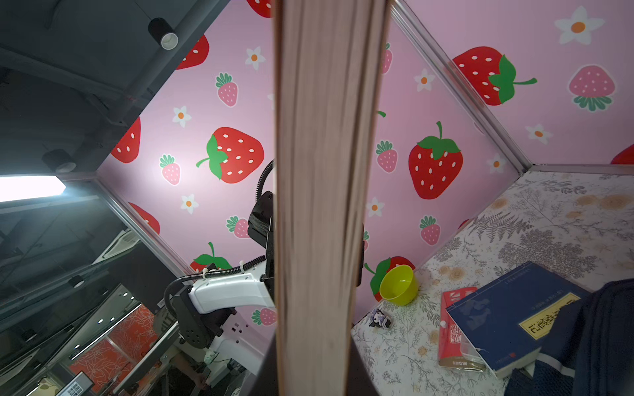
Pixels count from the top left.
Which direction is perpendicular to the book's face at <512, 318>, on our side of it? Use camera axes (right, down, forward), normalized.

(-0.56, -0.80, -0.21)

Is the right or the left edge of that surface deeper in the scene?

the left edge

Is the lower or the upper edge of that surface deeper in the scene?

the upper edge

